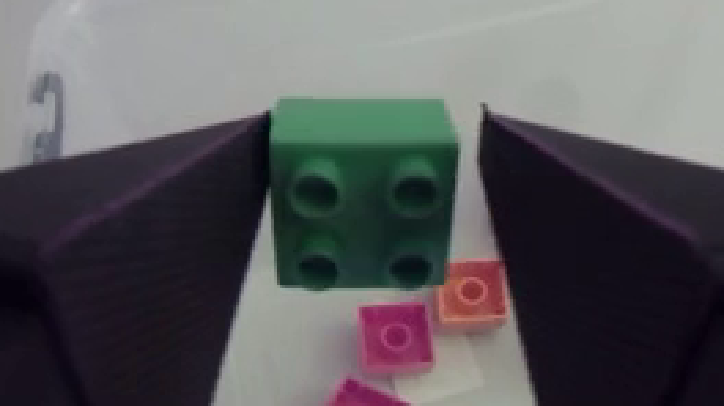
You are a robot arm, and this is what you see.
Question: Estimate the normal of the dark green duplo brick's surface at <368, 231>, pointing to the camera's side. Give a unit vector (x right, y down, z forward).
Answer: [-0.01, 0.54, -0.84]

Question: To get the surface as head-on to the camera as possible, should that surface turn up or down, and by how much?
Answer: turn it 36° up

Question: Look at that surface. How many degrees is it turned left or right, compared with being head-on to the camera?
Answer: 0°

